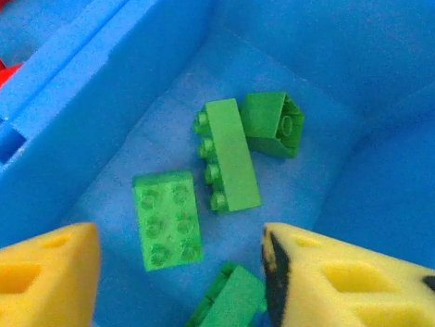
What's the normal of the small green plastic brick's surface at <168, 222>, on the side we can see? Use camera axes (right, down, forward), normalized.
(0.33, -0.13, -0.93)
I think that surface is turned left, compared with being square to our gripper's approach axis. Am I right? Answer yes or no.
No
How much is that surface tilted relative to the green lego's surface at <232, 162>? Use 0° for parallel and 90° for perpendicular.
8 degrees
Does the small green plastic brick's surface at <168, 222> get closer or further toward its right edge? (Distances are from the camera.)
Further
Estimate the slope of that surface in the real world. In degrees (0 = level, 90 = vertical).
9 degrees
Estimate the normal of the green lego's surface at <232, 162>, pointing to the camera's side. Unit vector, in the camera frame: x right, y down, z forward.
(0.22, -0.20, -0.95)
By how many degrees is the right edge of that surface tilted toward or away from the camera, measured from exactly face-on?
15 degrees away from the camera
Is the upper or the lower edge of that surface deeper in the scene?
The upper edge
